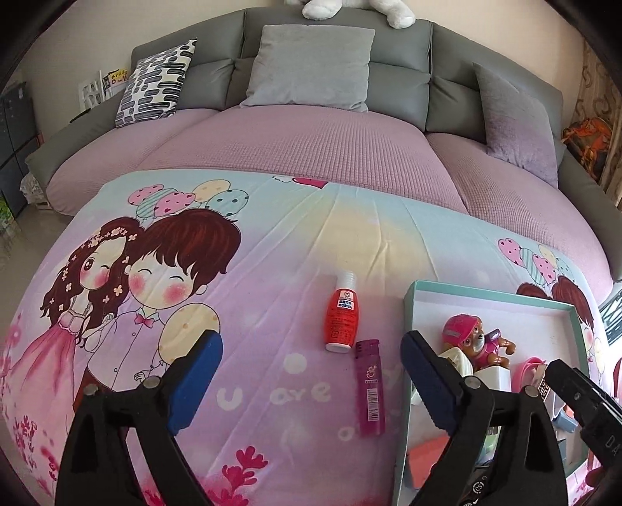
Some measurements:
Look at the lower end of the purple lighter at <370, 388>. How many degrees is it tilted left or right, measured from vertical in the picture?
Right by 3°
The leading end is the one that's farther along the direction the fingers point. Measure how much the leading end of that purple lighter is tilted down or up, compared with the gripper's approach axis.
Up by 38°
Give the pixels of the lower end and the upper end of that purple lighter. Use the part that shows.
<372, 436> and <367, 339>
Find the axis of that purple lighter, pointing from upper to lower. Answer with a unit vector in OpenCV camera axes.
(-0.02, 0.76, -0.65)
